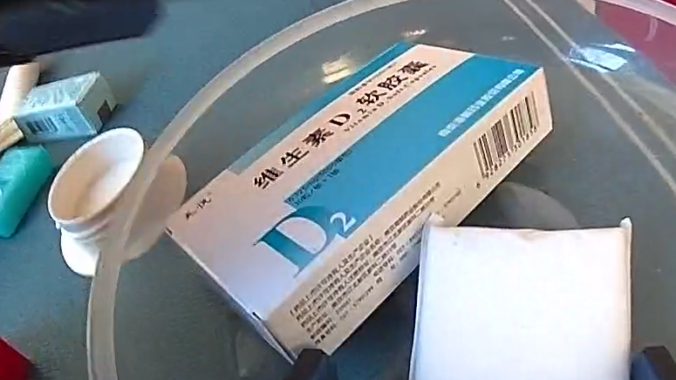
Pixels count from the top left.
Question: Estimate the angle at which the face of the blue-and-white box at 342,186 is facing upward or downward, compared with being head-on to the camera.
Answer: 47° up

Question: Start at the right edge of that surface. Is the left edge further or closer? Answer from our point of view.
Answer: further

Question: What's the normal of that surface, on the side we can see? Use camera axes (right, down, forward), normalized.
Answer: (-0.30, -0.70, -0.65)

